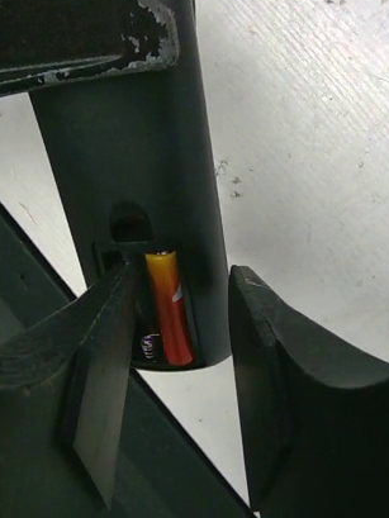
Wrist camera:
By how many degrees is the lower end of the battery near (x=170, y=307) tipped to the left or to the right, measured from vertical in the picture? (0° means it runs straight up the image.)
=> 10 deg right
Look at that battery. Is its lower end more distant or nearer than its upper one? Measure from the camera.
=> more distant
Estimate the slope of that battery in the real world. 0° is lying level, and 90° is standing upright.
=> 19 deg
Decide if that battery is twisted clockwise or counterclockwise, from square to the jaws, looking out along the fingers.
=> CCW
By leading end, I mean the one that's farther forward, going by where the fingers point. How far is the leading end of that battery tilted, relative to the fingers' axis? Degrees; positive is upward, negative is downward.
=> 64
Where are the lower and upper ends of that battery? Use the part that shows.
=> (x=181, y=365) and (x=160, y=251)
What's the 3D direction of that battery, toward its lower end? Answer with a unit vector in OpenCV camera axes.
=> x=0.13, y=0.86, z=0.49
